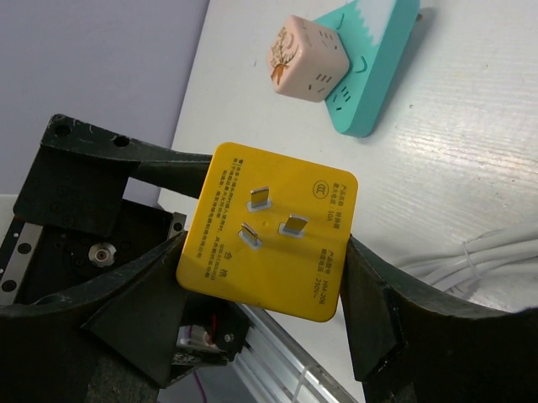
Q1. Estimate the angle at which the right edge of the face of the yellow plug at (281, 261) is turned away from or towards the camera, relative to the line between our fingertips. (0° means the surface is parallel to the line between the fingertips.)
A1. Away by 4°.

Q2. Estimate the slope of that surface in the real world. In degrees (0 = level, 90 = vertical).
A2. 51°.

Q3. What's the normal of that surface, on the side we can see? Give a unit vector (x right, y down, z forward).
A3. [0.04, -0.26, -0.96]

